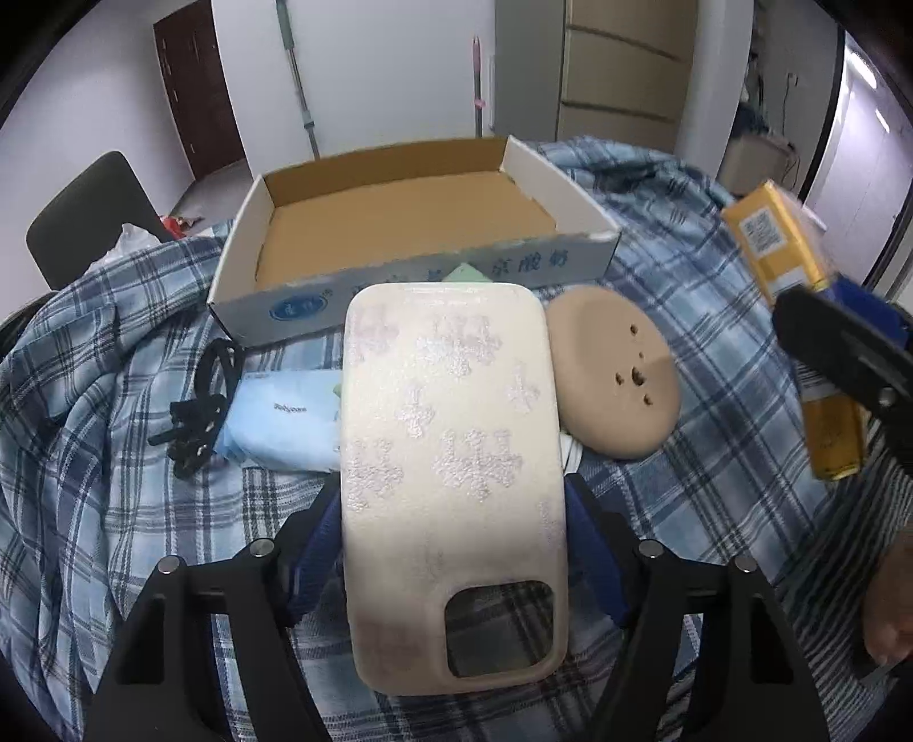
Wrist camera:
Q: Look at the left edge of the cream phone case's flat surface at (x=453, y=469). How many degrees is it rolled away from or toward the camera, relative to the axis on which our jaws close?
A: 4° toward.
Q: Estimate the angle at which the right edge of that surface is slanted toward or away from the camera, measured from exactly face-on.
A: 5° away.
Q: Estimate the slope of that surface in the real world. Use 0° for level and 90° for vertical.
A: 16°.
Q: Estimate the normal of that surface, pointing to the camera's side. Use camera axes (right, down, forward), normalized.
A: [0.09, -0.35, -0.93]
